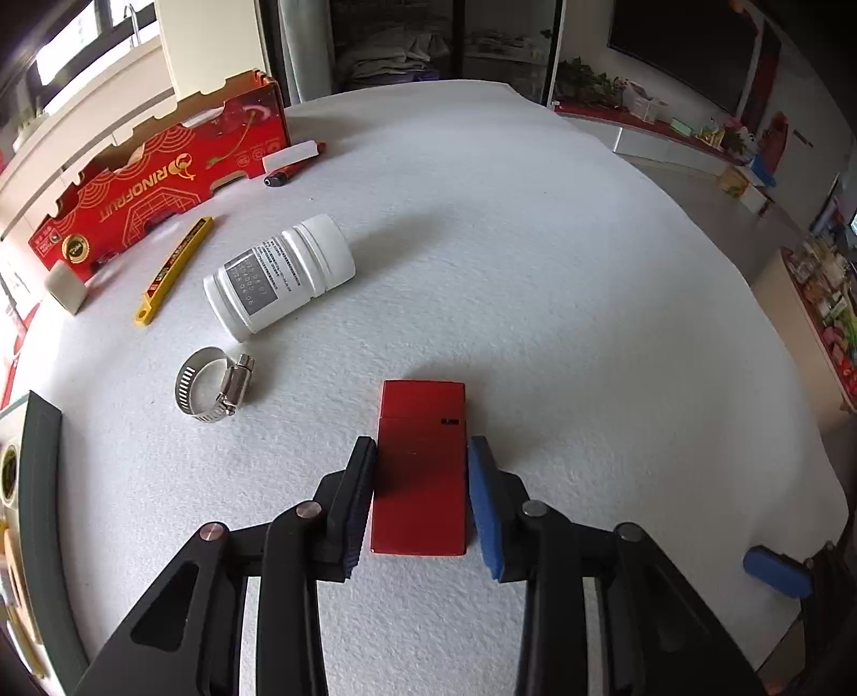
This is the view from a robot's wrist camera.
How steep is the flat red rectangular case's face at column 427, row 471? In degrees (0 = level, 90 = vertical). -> 2°
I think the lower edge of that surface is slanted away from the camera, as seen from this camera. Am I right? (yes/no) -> no
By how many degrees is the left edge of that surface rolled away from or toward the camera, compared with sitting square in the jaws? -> 0°
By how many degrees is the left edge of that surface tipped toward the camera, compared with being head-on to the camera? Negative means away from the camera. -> 2
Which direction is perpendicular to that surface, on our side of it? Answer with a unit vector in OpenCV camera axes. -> [0.03, -0.55, -0.84]
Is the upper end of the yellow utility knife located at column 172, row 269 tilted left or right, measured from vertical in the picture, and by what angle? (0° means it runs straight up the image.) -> 33° right
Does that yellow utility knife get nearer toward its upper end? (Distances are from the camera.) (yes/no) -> no
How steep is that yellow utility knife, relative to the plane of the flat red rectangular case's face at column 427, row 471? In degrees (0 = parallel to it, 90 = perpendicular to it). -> 2°
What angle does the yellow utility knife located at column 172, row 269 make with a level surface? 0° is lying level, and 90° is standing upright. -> 0°
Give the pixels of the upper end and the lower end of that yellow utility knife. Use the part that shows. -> column 211, row 216 and column 139, row 325
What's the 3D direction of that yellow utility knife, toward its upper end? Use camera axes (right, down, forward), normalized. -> [0.13, -0.85, 0.51]
